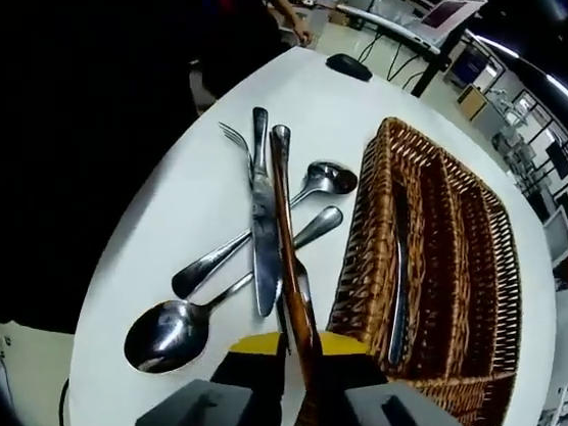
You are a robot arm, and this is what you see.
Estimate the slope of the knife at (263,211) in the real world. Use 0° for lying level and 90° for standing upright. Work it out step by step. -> Ends: upper (260,107); lower (271,315)
Axis, lower to upper (right, down, forward): x=-0.09, y=-0.85, z=0.52
Up: x=0.17, y=-0.48, z=-0.86
Result: 3 degrees
